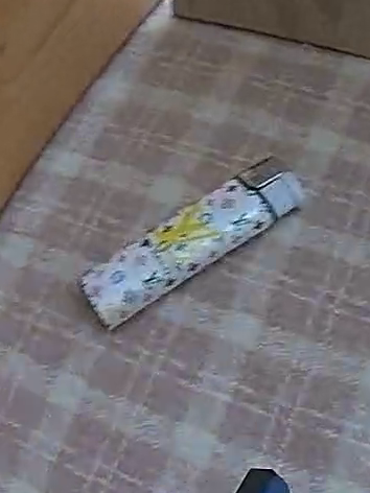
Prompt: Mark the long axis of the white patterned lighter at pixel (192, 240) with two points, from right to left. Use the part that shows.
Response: (293, 172) and (93, 313)

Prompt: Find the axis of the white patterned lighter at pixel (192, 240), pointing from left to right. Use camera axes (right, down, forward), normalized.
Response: (0.82, -0.56, 0.13)

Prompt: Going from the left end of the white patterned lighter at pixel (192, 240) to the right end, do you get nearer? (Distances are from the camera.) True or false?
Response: false

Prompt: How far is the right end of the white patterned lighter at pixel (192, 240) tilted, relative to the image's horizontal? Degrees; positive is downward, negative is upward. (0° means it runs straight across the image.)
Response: -35

